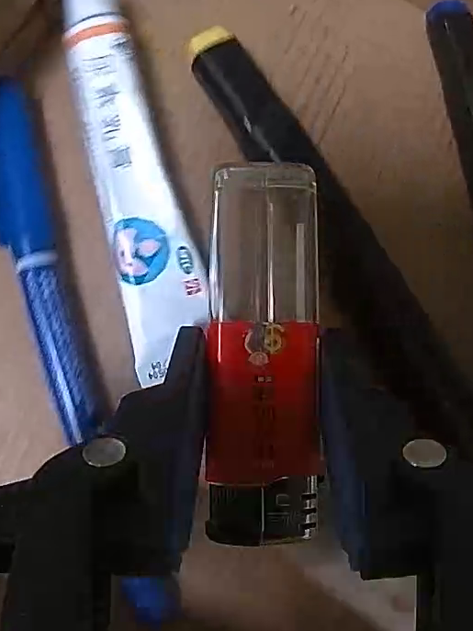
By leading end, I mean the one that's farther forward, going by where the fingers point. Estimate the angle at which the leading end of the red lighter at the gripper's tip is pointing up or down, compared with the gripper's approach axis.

61 deg up

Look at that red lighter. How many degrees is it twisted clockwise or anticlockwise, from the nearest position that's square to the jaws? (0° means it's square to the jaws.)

1 deg clockwise

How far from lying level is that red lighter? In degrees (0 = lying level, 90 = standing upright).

2 deg

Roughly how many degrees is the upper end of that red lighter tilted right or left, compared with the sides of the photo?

1 deg right

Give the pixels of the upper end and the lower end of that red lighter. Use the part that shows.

(266, 163) and (256, 545)

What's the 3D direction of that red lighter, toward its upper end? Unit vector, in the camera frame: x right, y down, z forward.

[0.03, -1.00, 0.03]

